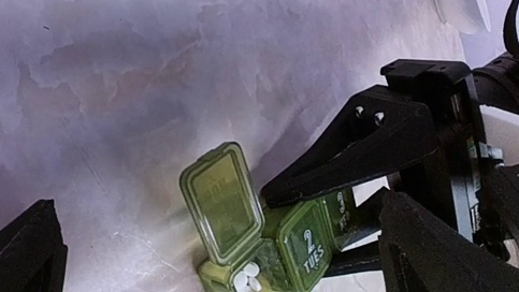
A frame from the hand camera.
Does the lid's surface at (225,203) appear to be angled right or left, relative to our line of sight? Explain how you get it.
Normal (right, down, forward): [0.75, 0.06, -0.66]
Result: right
